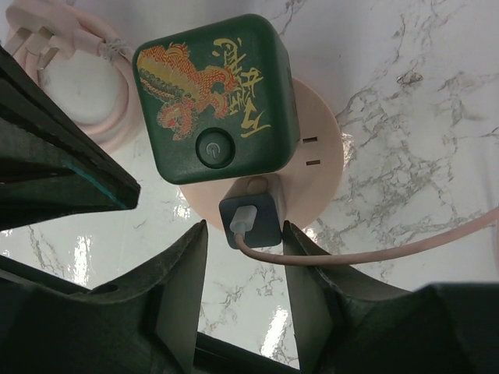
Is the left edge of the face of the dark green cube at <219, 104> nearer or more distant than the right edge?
more distant

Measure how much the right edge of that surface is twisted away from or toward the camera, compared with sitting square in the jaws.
toward the camera by 13°

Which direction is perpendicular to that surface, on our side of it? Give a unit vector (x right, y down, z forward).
x=-0.21, y=0.24, z=-0.95

